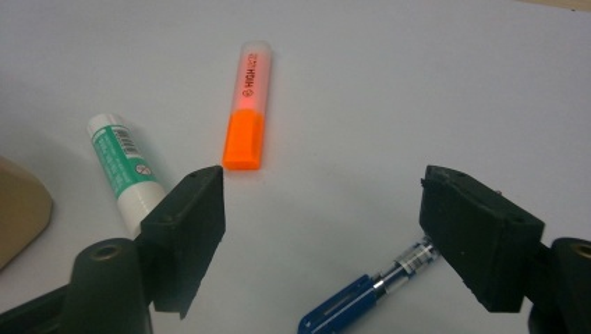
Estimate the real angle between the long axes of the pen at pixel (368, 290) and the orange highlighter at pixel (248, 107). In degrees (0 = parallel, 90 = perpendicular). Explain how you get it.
Ends: right (436, 247); left (299, 333)
Axis, left to right (right, down, forward): x=0.87, y=-0.45, z=0.19
Other ends: upper (258, 40); lower (239, 170)
Other axis, lower to upper: x=0.03, y=-0.85, z=0.52
Result: 60°
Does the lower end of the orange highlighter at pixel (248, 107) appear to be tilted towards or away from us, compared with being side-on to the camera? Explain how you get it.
Ends: lower (239, 170); upper (258, 40)
Axis, upper to lower (right, down, forward): x=-0.03, y=0.85, z=-0.52
Result: Towards
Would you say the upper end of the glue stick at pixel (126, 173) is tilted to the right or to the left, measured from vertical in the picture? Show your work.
Ends: upper (98, 115); lower (152, 228)
Result: Left
